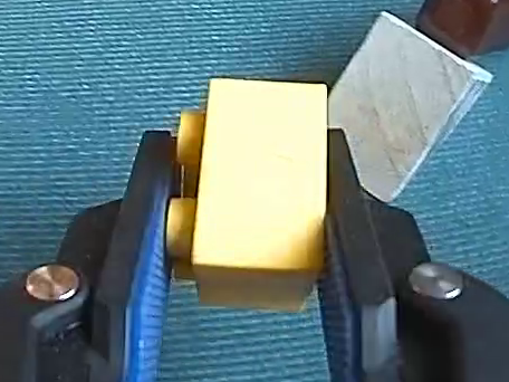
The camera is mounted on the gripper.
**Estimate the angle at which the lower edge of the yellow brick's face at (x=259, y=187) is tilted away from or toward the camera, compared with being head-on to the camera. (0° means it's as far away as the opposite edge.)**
24° toward the camera.

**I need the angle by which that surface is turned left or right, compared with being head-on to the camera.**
6° right.

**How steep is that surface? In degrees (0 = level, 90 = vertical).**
8°.

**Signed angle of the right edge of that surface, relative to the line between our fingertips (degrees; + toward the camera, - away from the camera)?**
-3

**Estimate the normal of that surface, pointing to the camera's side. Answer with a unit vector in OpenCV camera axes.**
(0.09, -0.40, -0.91)

